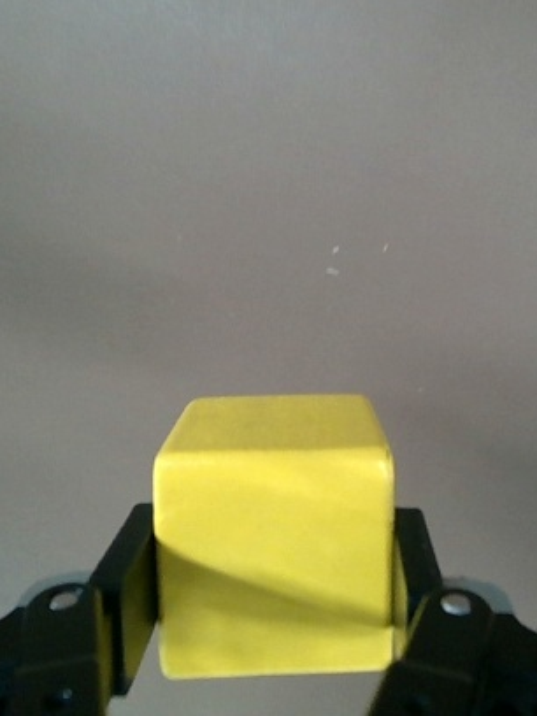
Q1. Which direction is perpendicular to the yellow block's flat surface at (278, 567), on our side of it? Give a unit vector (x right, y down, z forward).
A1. [-0.06, 0.16, -0.99]

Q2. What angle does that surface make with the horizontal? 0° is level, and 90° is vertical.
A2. 11°

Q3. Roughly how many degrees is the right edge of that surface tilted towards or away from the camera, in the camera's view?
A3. 3° towards the camera

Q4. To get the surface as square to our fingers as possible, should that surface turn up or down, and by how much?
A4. turn it 3° down

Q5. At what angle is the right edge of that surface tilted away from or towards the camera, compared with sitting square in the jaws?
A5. 1° away from the camera

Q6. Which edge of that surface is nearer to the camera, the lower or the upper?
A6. the upper edge

